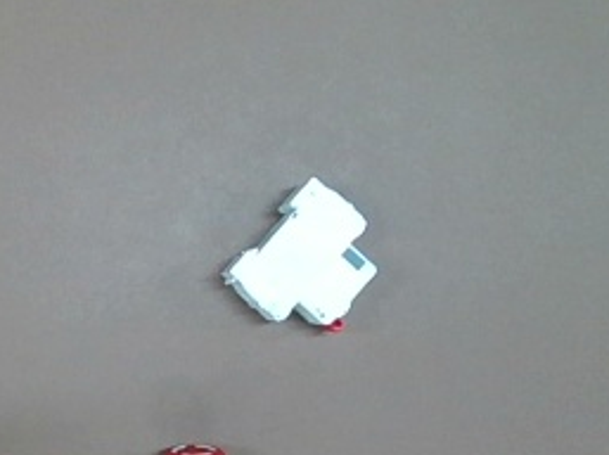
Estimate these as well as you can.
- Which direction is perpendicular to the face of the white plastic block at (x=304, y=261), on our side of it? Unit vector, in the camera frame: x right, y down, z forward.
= x=0.24, y=-0.08, z=-0.97
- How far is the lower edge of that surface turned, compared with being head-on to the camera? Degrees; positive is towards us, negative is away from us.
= 3
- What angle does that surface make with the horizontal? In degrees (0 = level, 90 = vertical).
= 0°
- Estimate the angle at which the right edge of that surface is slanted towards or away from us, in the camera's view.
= 14° away from us
